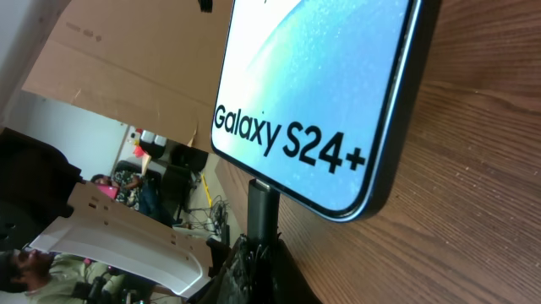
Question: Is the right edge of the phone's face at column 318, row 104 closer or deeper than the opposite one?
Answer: closer

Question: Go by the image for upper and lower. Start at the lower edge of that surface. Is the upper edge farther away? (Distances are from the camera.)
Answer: yes

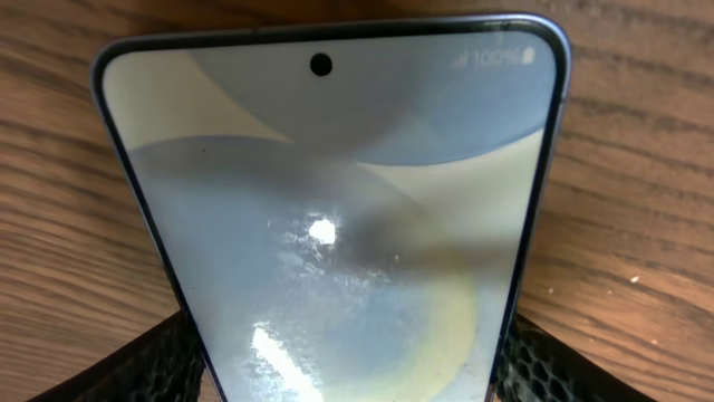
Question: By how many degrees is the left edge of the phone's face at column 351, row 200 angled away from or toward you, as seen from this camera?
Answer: away from me by 2°

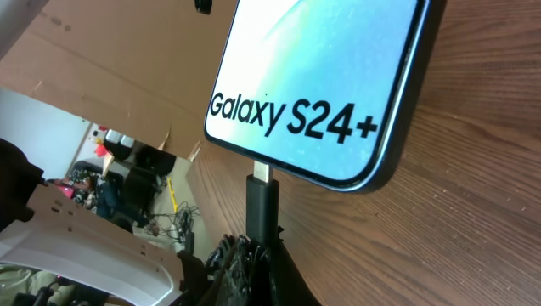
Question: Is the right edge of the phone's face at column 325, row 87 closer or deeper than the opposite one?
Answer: closer

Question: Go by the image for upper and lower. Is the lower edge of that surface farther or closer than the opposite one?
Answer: closer

